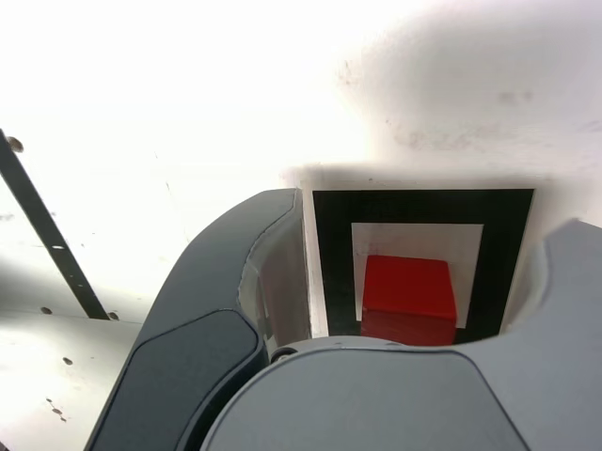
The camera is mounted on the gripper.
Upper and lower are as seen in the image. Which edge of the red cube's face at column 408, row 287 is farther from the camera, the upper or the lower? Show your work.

Normal (right, down, forward): [-0.06, -0.84, -0.54]
Result: the upper edge

